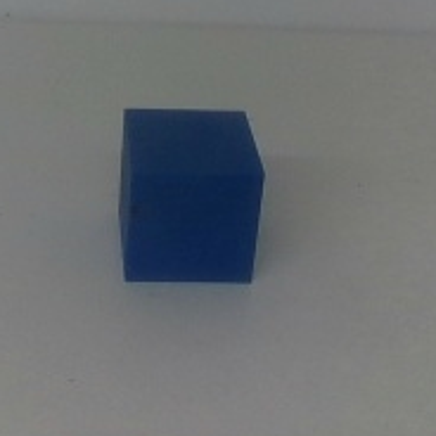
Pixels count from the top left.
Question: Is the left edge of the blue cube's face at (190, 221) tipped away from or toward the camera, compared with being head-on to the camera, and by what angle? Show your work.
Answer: Normal (right, down, forward): [0.09, 0.63, -0.77]
Result: toward by 5 deg

